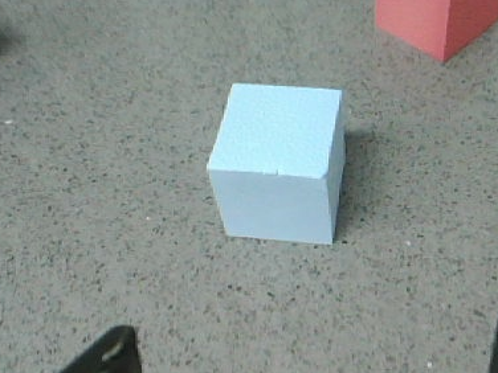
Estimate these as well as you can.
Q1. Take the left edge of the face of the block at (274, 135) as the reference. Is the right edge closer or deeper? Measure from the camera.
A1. Closer.

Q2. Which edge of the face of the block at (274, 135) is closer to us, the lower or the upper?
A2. Lower.

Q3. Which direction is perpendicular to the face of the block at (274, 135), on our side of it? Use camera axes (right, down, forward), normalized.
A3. [-0.15, -0.61, -0.78]

